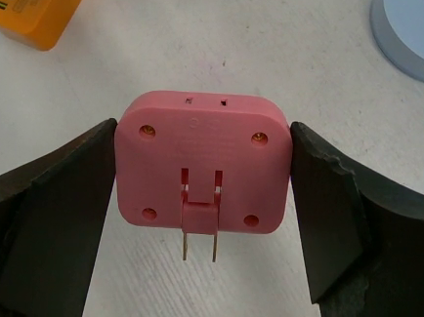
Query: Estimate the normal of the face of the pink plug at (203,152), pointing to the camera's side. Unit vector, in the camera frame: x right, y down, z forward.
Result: x=-0.07, y=0.52, z=-0.85
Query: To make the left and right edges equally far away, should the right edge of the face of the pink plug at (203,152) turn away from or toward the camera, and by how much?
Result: turn it 6 deg away from the camera
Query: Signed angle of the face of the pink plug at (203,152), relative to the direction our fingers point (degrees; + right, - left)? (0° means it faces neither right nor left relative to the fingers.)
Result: -3
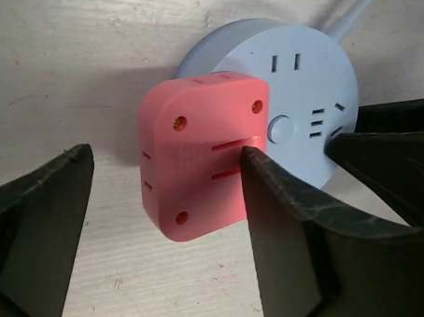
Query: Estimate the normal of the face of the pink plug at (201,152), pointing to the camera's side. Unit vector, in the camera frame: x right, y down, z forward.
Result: x=0.53, y=0.38, z=-0.75
